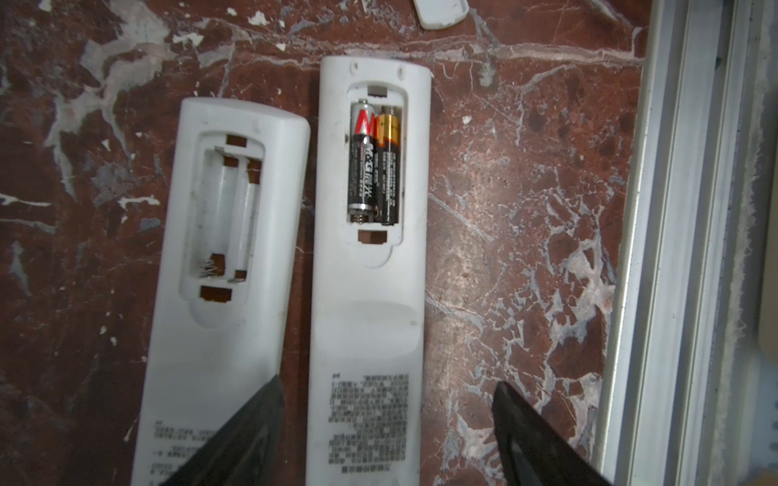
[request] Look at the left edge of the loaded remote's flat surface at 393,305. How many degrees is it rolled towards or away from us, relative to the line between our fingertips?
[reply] Towards by 6°.
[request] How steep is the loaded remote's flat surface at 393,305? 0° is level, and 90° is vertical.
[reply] 1°.
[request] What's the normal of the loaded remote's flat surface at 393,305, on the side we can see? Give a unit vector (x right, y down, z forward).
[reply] x=0.12, y=0.00, z=-0.99
